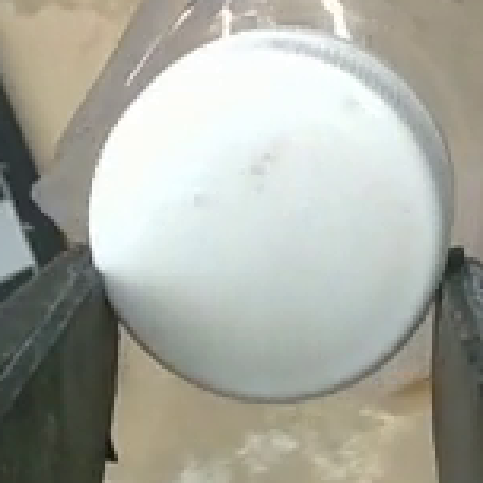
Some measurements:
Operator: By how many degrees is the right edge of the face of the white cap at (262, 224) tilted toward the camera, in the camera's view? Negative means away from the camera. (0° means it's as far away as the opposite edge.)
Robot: 7
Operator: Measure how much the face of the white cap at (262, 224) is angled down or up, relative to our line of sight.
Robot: 10 degrees down
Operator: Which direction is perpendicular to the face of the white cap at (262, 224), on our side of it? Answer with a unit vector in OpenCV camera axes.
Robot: x=-0.13, y=0.18, z=-0.97
